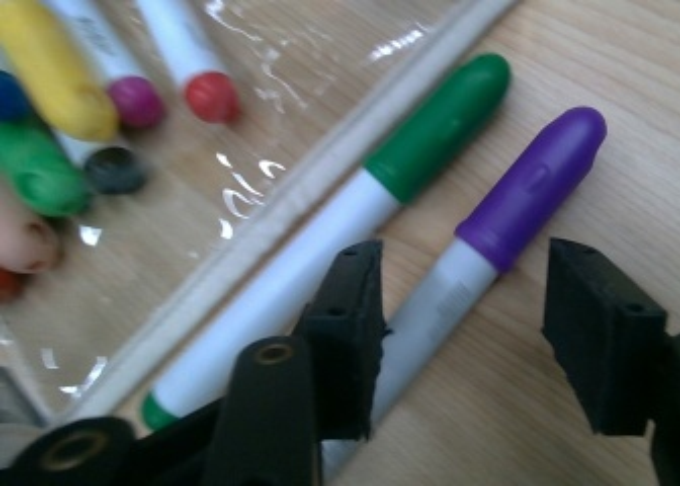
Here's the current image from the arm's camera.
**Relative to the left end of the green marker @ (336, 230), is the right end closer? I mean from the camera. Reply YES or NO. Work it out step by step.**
Ends: right (505, 62); left (144, 421)
Axis, left to right (right, down, forward): x=0.69, y=-0.70, z=-0.16
Result: YES

